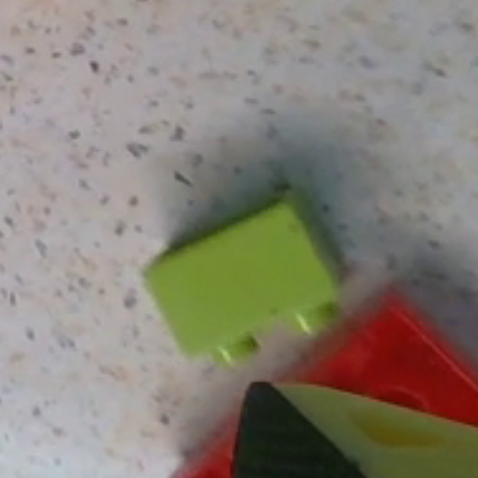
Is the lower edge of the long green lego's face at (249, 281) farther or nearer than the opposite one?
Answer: Farther.
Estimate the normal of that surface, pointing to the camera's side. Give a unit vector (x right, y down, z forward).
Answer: [-0.10, 0.15, -0.98]
